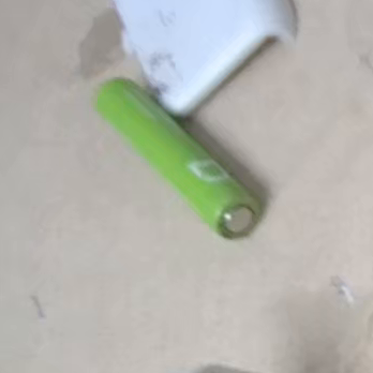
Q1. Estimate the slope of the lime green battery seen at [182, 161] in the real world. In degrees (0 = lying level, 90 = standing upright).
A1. 1 deg

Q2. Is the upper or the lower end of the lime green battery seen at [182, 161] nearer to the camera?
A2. lower

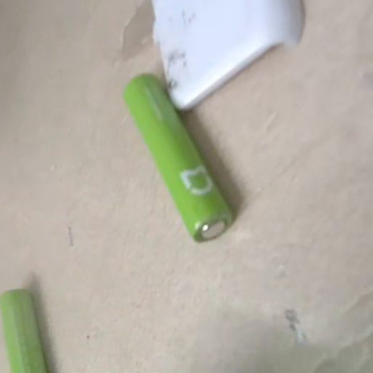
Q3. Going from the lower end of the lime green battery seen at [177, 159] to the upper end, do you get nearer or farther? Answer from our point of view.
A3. farther

